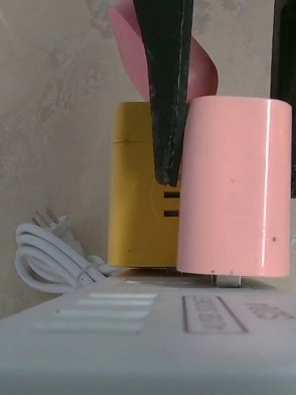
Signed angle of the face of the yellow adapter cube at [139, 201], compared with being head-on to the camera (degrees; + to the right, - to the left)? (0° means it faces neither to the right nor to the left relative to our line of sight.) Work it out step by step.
Normal (right, down, forward): [-0.12, -0.11, -0.99]
Result: -8

